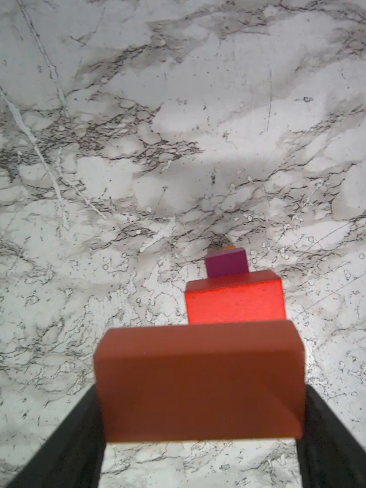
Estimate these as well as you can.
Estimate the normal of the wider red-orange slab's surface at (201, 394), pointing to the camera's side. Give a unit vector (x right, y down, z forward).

(-0.09, 0.23, -0.97)

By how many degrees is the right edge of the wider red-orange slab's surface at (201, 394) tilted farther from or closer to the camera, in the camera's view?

closer by 2 deg

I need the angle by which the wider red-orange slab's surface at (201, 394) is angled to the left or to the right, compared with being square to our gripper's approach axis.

left by 3 deg

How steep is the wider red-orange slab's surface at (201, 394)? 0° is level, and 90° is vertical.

7 deg

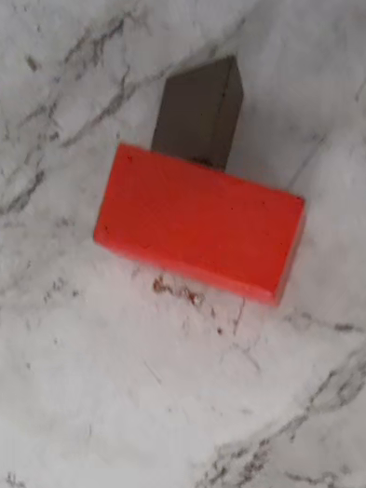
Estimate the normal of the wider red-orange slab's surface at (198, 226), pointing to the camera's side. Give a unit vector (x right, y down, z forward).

(-0.21, -0.16, -0.96)

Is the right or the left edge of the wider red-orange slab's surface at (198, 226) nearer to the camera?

right

